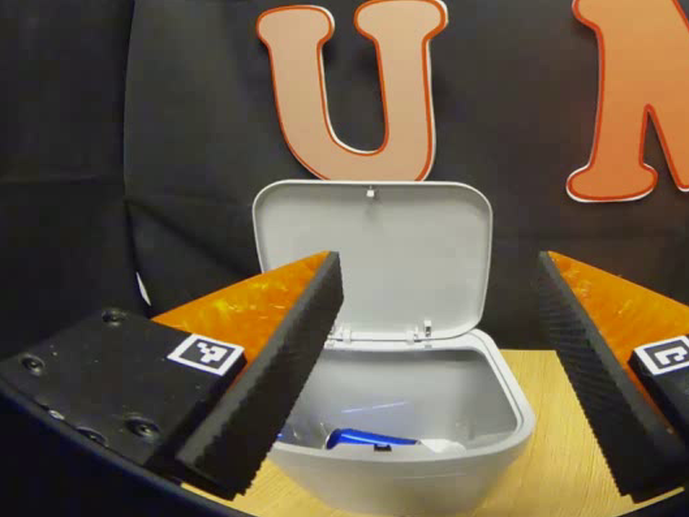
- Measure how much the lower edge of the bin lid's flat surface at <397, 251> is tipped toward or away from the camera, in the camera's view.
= 31 deg away from the camera
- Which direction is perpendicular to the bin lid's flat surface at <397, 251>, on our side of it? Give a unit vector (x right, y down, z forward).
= x=-0.06, y=0.53, z=-0.85
